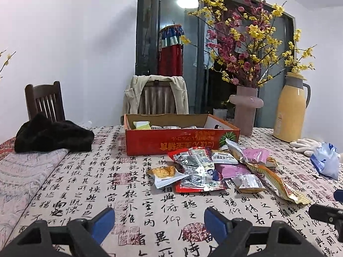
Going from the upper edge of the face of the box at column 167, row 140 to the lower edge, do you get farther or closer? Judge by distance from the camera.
farther

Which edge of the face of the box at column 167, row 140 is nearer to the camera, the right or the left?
the left edge

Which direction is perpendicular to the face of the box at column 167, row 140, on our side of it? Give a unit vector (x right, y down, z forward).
[0.24, 0.30, -0.92]

